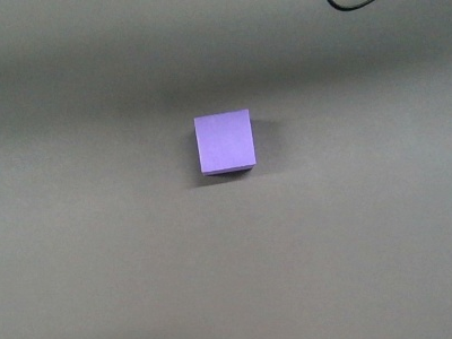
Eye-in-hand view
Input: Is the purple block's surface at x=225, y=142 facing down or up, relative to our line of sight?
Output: up
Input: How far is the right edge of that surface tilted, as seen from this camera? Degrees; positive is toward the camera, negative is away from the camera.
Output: 0
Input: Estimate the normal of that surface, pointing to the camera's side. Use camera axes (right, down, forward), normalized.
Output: (0.01, -0.10, -0.99)
